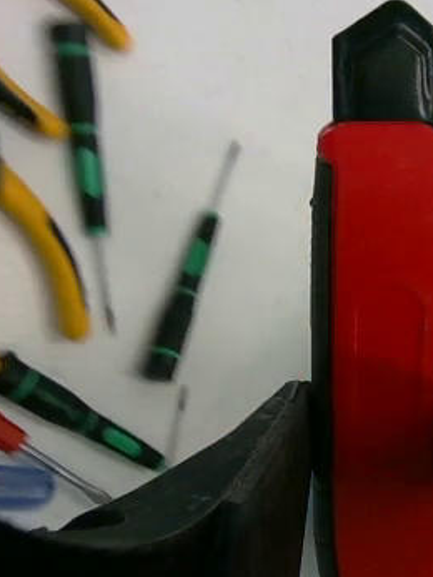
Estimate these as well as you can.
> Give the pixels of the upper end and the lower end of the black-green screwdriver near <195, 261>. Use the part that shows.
<235, 141> and <155, 381>
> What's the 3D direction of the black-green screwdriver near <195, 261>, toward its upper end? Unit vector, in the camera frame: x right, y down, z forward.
[0.27, -0.87, 0.41]
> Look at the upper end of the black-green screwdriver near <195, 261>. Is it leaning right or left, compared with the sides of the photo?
right
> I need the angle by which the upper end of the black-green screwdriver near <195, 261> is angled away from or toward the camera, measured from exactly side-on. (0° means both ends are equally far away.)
away from the camera by 27°
